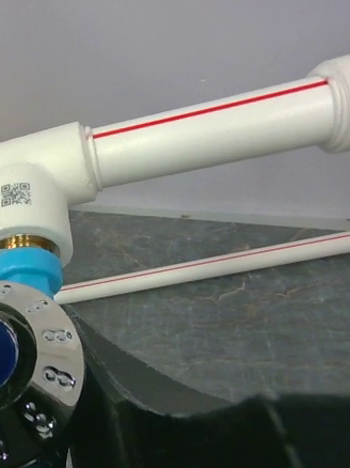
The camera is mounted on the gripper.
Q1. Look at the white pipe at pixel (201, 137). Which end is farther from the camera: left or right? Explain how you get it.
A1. Ends: right (334, 105); left (97, 162)
Axis, left to right (right, down, forward): [0.98, -0.18, 0.08]
Result: right

